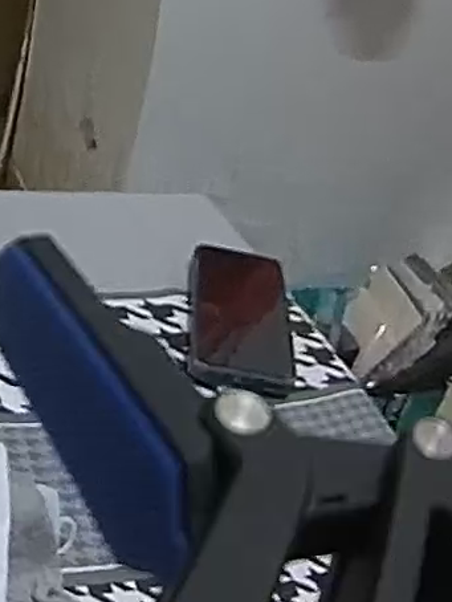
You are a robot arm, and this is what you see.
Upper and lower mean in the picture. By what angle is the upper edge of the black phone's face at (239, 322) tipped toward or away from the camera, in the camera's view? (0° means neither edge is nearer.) away from the camera by 57°
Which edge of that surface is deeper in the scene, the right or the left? the right edge
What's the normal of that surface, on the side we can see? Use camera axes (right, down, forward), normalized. (0.27, -0.82, -0.50)
